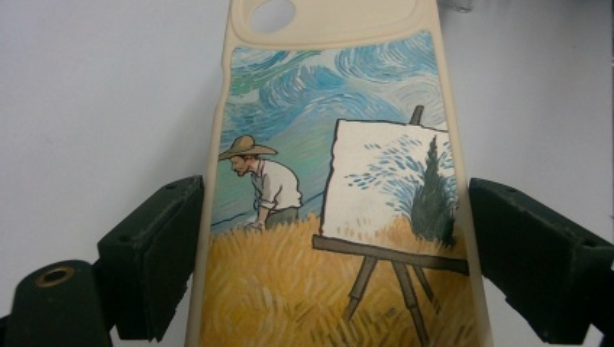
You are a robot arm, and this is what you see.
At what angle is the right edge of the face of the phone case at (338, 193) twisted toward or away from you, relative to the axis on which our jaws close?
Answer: toward by 1°
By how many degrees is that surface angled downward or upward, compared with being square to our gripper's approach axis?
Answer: up by 40°
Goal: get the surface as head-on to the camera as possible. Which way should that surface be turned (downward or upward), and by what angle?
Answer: turn it down by 19°
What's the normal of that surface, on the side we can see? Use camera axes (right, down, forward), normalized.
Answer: (-0.01, -0.38, -0.92)
